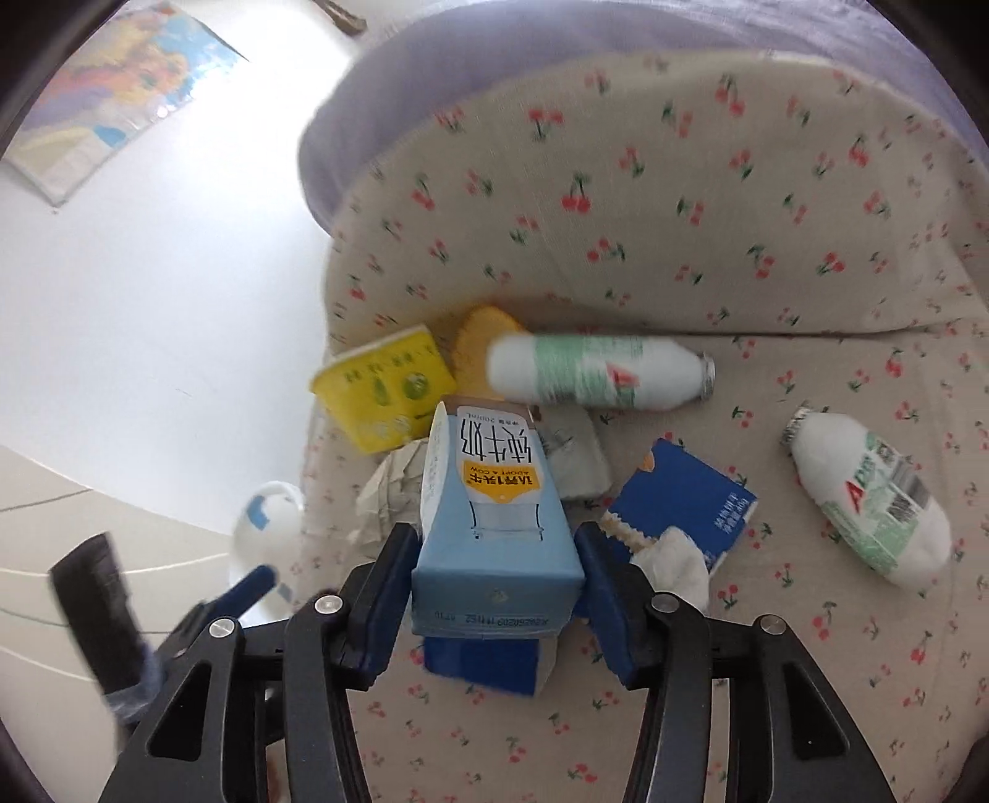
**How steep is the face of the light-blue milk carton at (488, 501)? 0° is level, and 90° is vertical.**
52°.

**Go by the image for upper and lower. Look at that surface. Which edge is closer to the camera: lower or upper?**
The lower edge.

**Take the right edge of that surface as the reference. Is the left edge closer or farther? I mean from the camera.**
Closer.

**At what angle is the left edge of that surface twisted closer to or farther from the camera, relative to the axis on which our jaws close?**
9° closer to the camera.

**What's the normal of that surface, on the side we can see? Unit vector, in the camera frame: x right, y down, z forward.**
(0.15, -0.90, -0.41)

